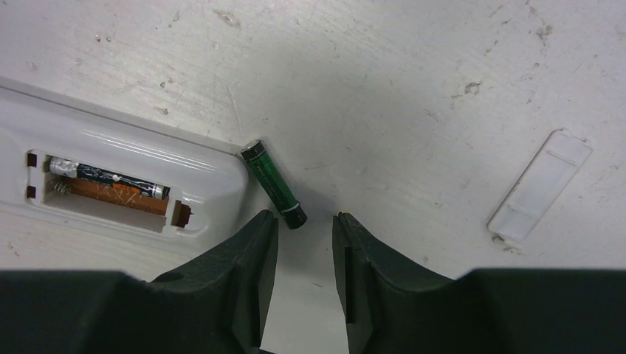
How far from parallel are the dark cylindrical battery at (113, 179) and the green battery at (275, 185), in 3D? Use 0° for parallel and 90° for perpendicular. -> 44 degrees
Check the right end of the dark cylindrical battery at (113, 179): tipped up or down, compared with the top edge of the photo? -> down
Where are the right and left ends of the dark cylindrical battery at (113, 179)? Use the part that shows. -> (168, 193) and (49, 163)
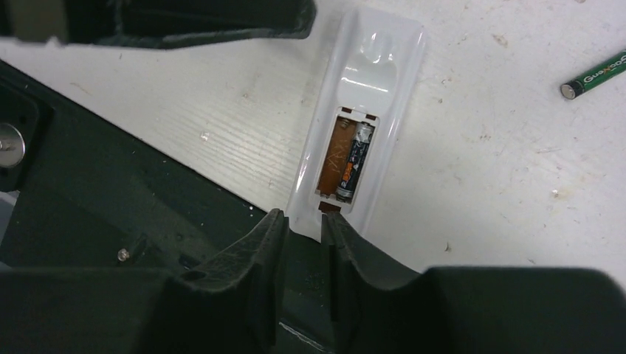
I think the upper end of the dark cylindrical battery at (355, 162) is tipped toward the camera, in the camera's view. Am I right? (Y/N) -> Y
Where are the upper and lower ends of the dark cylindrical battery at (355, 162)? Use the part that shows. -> (367, 123) and (342, 200)
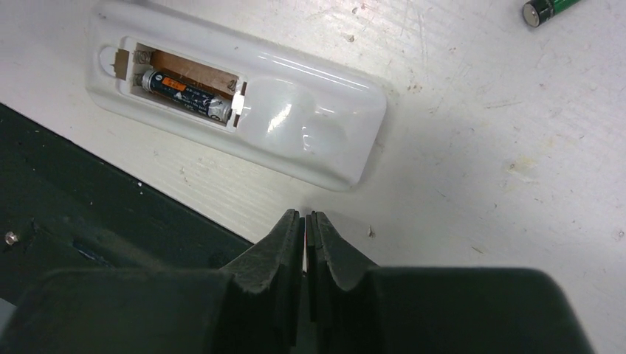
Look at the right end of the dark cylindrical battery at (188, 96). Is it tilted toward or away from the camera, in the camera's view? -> toward the camera
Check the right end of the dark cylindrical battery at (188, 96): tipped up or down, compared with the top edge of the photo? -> down
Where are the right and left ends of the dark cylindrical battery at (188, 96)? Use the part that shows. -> (229, 114) and (142, 76)
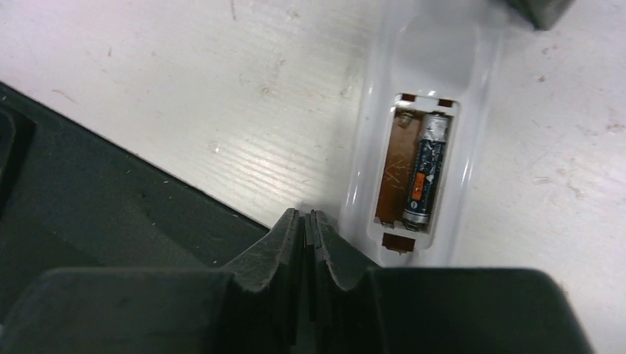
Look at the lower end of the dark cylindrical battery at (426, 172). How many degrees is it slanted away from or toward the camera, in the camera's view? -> away from the camera by 12 degrees
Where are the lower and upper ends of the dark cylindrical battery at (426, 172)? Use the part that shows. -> (414, 230) and (438, 113)
